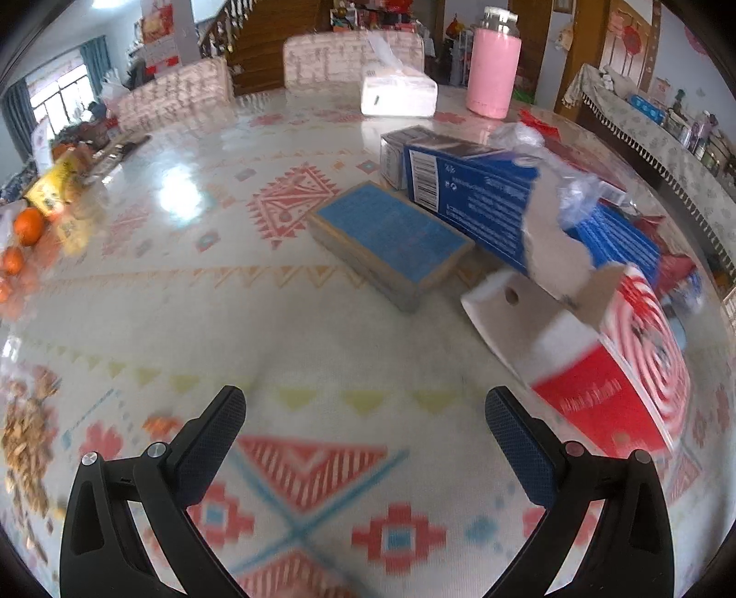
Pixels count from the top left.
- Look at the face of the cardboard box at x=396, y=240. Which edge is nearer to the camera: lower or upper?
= Lower
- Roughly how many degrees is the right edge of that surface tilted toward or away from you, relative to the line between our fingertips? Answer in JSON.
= {"direction": "toward", "degrees": 2}
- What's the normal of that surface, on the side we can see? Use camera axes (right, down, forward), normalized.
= [-0.02, -0.56, -0.83]
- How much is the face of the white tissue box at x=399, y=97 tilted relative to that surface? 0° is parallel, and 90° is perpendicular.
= 89°
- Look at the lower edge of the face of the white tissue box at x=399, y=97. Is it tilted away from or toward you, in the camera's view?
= Away
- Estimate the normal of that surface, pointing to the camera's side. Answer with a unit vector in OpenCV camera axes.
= [0.02, 0.82, -0.57]
